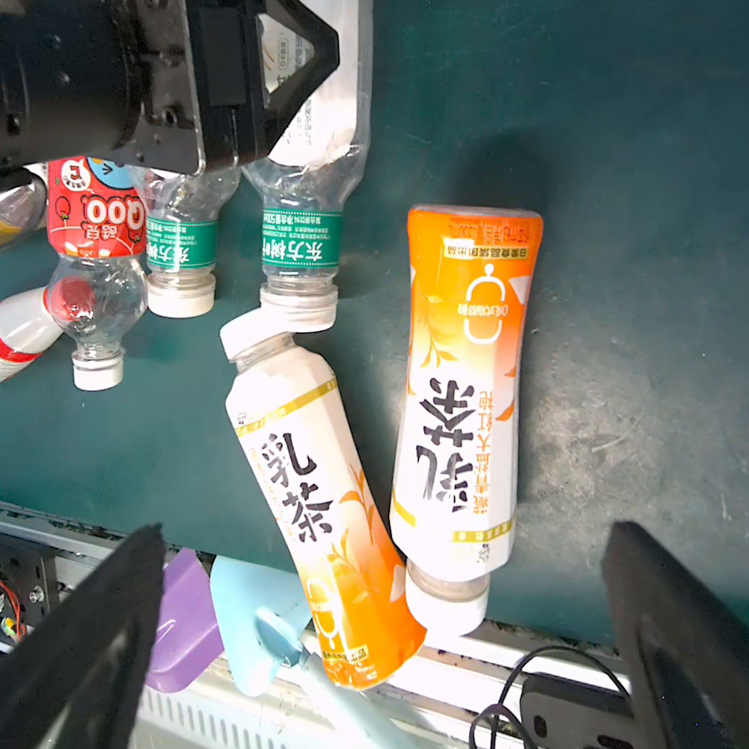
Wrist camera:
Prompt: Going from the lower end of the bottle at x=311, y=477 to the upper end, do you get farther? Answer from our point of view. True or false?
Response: false

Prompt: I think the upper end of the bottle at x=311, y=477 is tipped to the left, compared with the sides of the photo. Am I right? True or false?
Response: true

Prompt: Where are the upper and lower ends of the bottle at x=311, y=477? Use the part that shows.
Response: x=248, y=312 and x=387, y=678

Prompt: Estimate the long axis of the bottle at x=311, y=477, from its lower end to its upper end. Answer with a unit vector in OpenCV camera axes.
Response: x=-0.39, y=-0.91, z=-0.12

